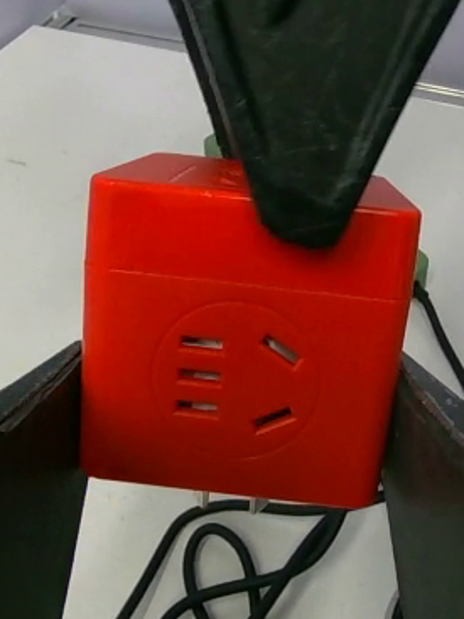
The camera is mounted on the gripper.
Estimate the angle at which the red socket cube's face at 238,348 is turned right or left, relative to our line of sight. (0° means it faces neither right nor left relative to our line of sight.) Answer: 6 degrees left
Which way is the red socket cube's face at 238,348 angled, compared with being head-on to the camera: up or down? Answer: down
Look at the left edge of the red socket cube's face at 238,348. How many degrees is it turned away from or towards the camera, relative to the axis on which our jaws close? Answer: 2 degrees away from the camera
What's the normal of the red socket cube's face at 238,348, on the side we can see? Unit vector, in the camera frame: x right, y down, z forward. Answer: (-0.10, 0.29, -0.95)
